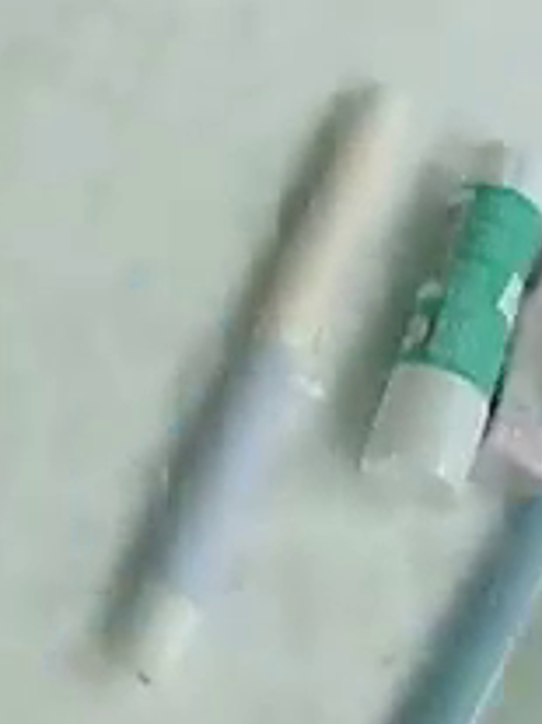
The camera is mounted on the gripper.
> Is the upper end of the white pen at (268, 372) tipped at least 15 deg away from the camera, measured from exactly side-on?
Yes
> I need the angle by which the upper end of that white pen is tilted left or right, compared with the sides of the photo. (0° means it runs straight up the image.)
25 deg right
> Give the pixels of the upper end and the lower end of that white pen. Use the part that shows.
(396, 94) and (132, 670)
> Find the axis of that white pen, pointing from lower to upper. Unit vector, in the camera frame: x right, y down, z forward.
(0.40, -0.81, 0.44)
